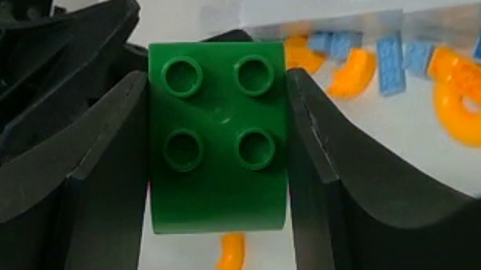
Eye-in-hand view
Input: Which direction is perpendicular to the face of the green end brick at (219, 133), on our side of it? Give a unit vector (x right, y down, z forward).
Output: x=0.03, y=0.08, z=-1.00
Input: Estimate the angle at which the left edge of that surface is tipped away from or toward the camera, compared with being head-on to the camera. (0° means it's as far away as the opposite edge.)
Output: 0 degrees
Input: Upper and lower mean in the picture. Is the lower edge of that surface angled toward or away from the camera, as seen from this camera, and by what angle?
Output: away by 5 degrees
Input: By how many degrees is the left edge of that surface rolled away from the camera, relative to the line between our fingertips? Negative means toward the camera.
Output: -3
